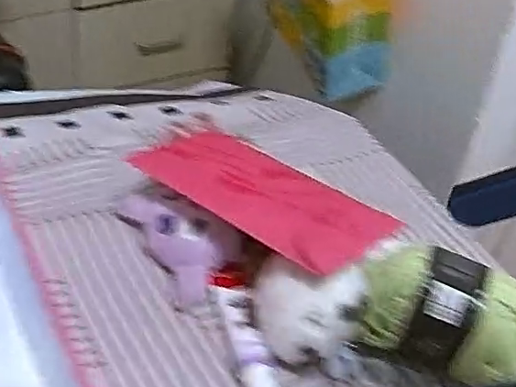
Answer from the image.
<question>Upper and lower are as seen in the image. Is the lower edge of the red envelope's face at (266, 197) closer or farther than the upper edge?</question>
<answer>closer</answer>
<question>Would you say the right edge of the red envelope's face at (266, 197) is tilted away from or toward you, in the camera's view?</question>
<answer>away from me</answer>
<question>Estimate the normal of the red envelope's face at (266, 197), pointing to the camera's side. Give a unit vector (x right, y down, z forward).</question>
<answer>(0.12, -0.86, -0.50)</answer>
